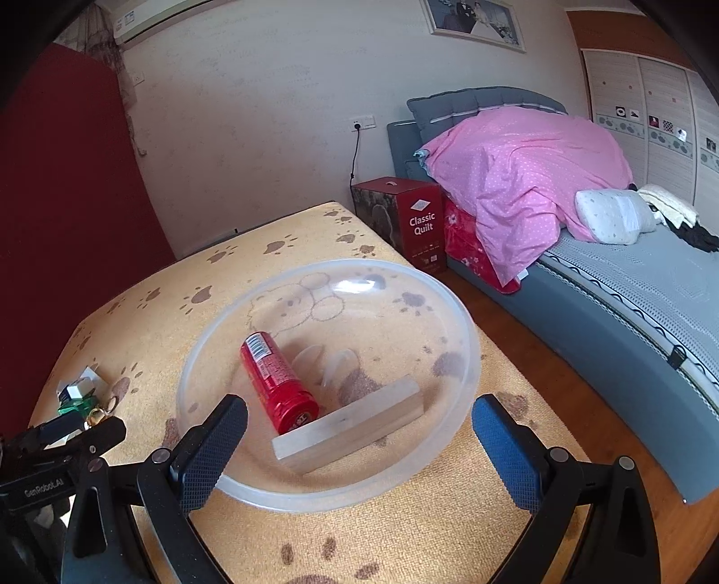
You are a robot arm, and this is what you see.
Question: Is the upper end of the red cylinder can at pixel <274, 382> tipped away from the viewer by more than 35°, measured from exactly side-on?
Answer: yep

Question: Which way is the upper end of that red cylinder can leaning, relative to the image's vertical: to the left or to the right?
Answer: left

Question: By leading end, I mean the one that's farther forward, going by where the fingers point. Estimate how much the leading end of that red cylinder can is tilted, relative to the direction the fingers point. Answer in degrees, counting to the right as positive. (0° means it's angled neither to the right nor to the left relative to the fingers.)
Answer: -36

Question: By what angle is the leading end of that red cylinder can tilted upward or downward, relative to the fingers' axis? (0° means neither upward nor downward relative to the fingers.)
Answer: up by 20°

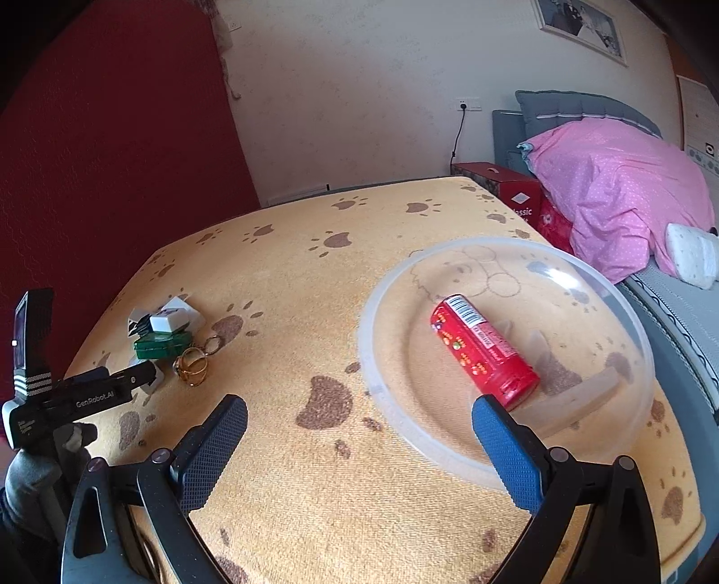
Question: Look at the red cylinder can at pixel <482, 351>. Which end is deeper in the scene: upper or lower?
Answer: upper

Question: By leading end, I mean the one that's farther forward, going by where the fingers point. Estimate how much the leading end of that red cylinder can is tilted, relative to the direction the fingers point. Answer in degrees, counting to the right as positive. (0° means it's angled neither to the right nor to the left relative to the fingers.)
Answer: -21

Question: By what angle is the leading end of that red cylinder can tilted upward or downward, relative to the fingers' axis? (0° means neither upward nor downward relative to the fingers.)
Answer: up by 24°

